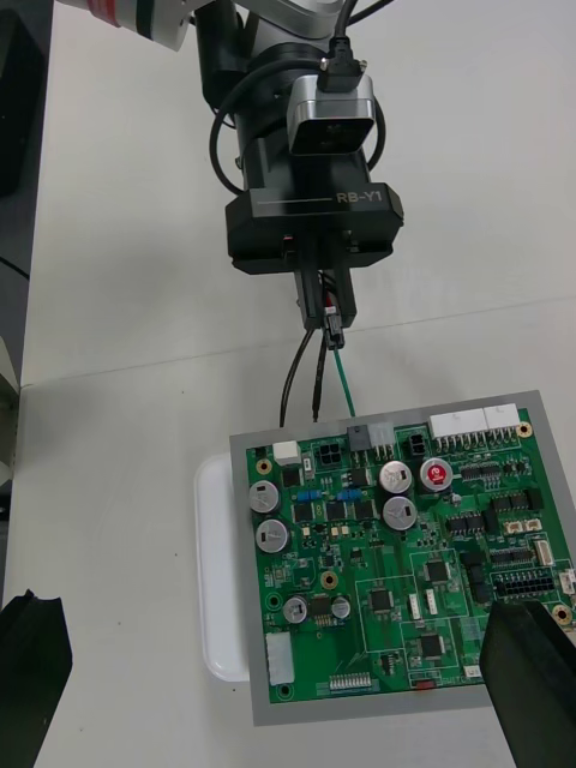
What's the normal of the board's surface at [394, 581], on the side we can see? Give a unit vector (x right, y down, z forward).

x=-0.14, y=-0.33, z=-0.93

